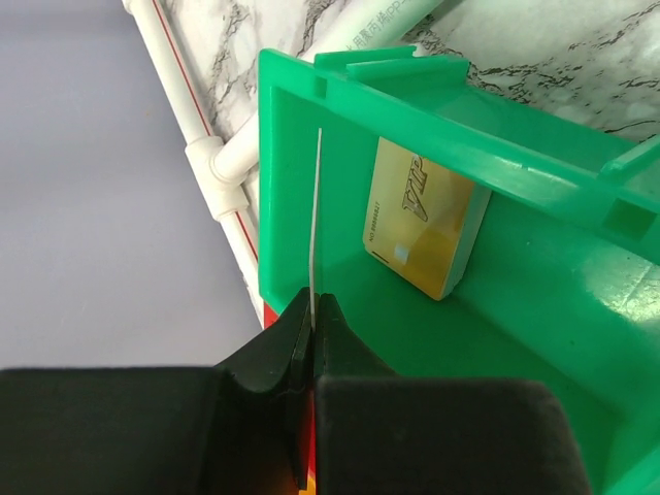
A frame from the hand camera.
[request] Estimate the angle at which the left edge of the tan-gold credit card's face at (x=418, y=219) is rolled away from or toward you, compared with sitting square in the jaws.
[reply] 48 deg away.
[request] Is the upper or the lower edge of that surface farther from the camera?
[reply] Lower.
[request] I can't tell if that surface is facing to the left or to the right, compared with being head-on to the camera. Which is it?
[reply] Left.
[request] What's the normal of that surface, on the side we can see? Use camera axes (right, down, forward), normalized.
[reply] x=-0.75, y=0.34, z=-0.57
